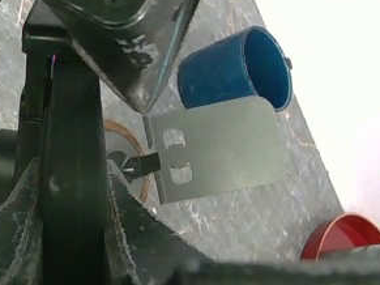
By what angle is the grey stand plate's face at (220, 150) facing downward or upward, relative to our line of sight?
4 degrees up
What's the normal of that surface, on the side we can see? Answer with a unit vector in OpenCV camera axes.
(-0.04, -0.08, -1.00)
